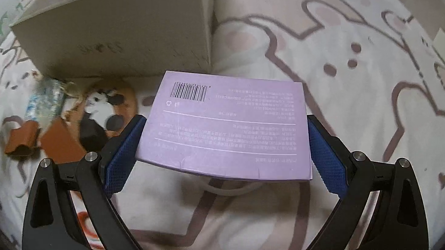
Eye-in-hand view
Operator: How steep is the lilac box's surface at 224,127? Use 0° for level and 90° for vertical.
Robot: 2 degrees
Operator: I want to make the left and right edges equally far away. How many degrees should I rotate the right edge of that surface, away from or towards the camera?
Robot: 0 degrees
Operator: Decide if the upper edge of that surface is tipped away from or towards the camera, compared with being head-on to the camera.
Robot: away from the camera
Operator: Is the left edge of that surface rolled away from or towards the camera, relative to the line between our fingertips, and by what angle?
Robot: 0 degrees
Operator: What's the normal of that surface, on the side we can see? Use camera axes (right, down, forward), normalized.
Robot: x=-0.02, y=-0.39, z=-0.92
